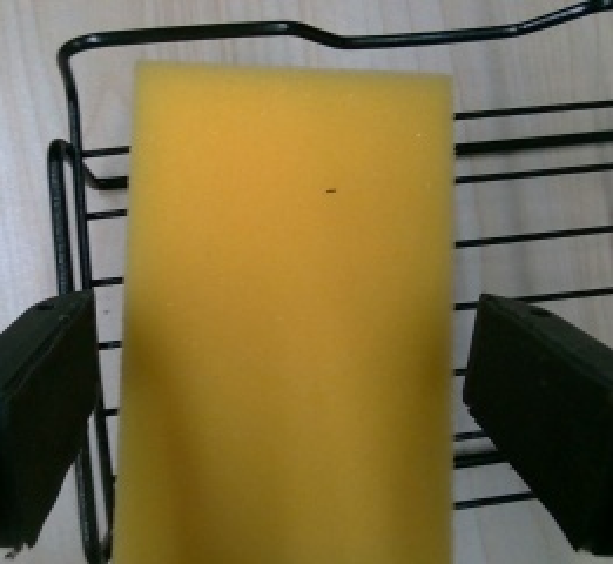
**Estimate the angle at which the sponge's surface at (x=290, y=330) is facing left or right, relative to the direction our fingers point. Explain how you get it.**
Normal (right, down, forward): [0.17, -0.06, -0.98]
Fingers: [-0.14, -0.31, 0.94]
Result: Right by 1 degree.

